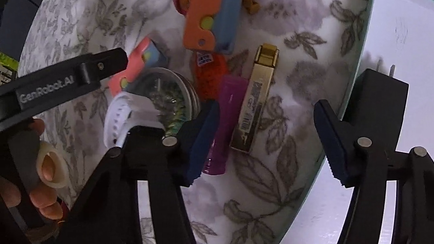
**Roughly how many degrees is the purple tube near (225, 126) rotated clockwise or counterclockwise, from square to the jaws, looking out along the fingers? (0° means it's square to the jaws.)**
15 deg clockwise

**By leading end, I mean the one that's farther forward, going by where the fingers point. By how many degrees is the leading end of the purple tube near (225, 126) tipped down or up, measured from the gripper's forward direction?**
62 deg up

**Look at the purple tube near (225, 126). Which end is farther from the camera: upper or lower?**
The lower end

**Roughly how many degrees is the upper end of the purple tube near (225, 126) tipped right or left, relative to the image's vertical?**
13 deg right

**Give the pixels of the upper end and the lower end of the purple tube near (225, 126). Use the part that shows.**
(237, 76) and (214, 175)

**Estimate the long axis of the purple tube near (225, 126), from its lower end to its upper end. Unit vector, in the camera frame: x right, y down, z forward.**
x=0.23, y=-0.96, z=-0.18

